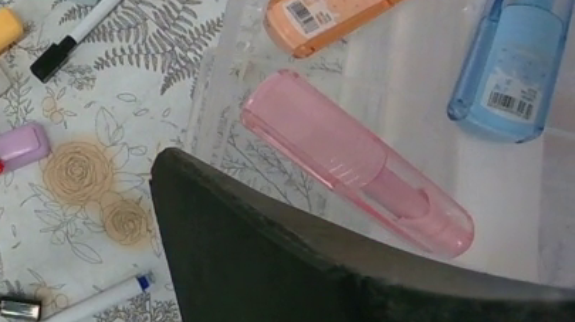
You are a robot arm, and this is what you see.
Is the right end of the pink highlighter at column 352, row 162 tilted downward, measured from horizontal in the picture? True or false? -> True
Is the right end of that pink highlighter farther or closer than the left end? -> Farther
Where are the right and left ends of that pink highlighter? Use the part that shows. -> column 465, row 249 and column 256, row 88
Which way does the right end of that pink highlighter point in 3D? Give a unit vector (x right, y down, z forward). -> (0.75, 0.65, 0.14)
